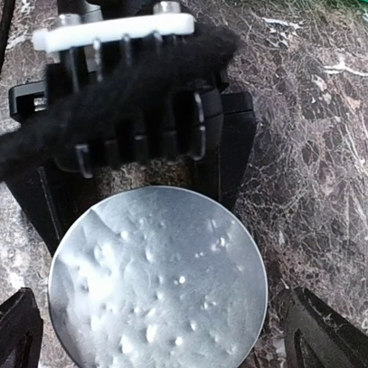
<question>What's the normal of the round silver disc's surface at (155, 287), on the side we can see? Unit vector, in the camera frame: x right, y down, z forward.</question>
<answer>x=0.15, y=-0.34, z=-0.93</answer>
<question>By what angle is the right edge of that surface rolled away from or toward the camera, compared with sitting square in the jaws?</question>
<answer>5° away</answer>
